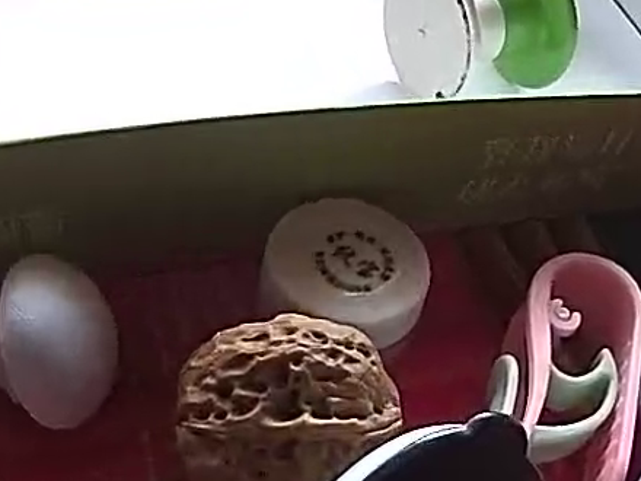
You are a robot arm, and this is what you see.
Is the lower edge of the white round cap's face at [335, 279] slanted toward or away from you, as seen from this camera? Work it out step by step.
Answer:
Normal (right, down, forward): x=0.15, y=-0.64, z=-0.76
Result: Toward
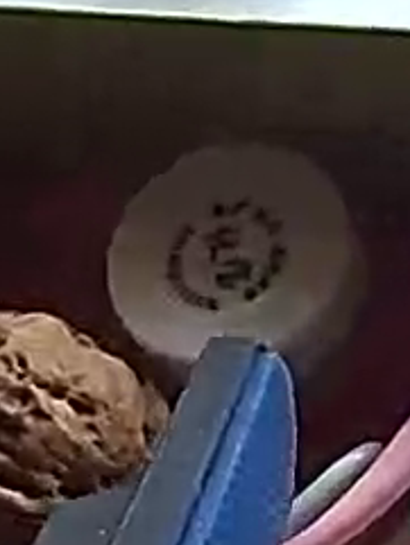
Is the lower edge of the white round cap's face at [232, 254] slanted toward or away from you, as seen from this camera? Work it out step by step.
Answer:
Normal (right, down, forward): x=-0.30, y=-0.44, z=-0.85
Result: Toward
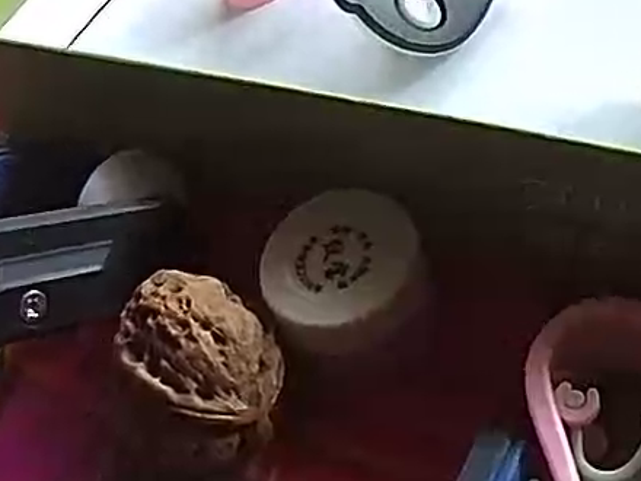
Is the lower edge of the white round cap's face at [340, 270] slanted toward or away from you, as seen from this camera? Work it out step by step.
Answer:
Normal (right, down, forward): x=-0.34, y=-0.57, z=-0.75
Result: Toward
